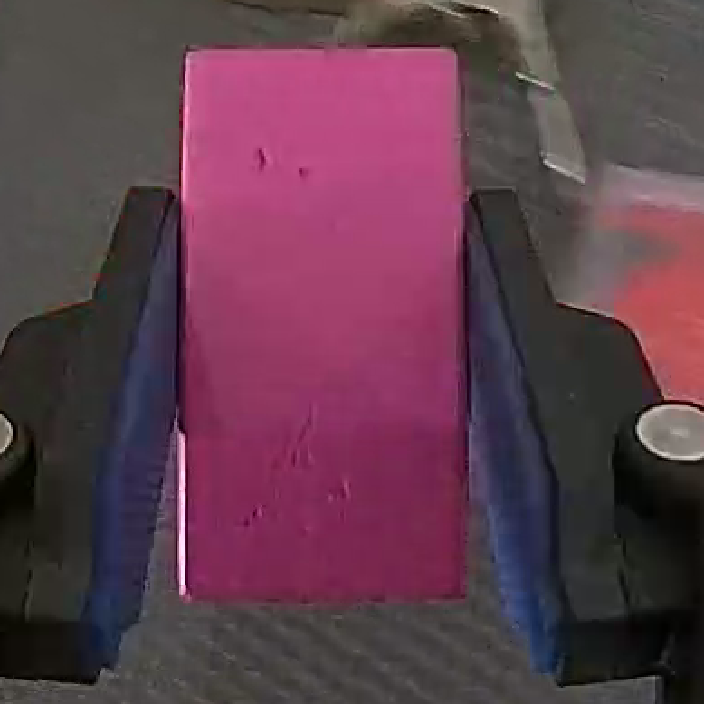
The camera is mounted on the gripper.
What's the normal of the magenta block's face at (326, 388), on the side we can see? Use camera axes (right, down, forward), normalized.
x=-0.01, y=0.03, z=-1.00
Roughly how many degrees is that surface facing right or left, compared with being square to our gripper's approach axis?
3 degrees left.
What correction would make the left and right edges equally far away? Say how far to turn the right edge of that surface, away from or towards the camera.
Turn it 2 degrees away from the camera.
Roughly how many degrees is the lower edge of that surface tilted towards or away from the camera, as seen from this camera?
3 degrees away from the camera.
